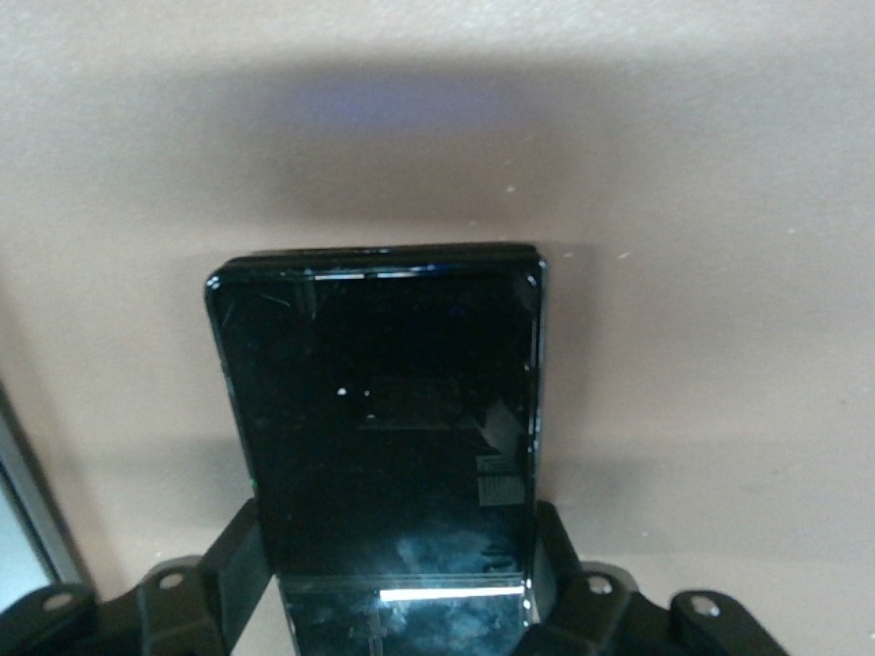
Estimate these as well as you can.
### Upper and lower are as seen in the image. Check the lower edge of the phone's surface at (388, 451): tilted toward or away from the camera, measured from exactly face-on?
away

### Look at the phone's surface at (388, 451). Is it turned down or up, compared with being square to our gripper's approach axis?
down

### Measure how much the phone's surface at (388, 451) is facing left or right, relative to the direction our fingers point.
left by 3°

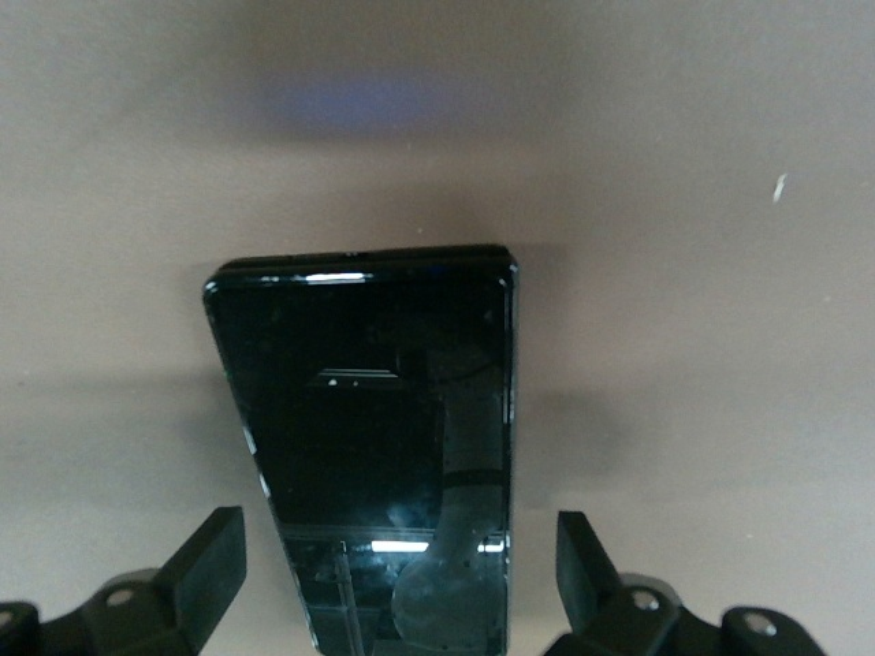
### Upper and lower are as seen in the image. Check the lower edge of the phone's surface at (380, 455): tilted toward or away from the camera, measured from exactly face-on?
away

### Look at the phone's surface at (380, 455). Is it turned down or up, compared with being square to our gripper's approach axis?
down

